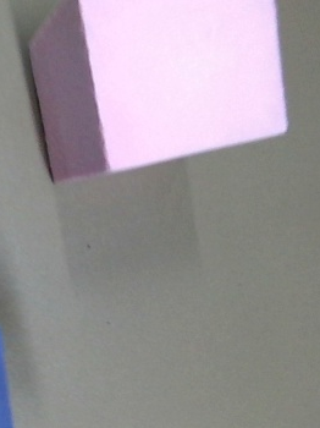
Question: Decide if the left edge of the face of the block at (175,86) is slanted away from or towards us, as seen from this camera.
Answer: Towards.

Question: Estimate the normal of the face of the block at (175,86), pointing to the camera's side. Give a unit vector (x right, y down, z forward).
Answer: x=0.46, y=0.05, z=-0.89

